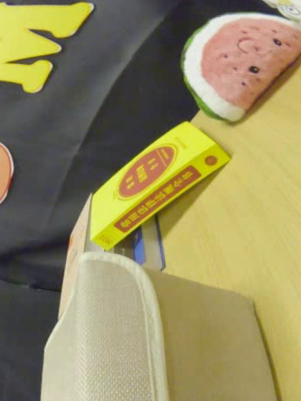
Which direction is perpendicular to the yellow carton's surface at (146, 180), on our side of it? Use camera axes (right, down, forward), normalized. x=-0.66, y=-0.58, z=-0.47
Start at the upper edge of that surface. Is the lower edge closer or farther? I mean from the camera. closer
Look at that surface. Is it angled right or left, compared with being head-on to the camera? left
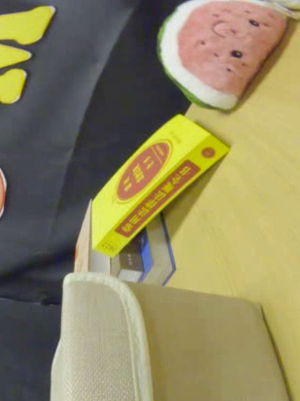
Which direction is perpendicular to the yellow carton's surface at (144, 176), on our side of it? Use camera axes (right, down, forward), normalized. x=-0.75, y=-0.49, z=-0.44
